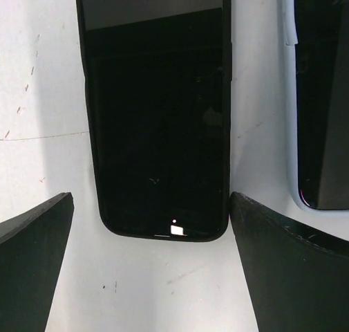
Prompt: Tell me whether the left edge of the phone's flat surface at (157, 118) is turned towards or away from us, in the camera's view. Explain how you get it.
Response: Normal (right, down, forward): x=-0.18, y=0.26, z=-0.95
Result: Away

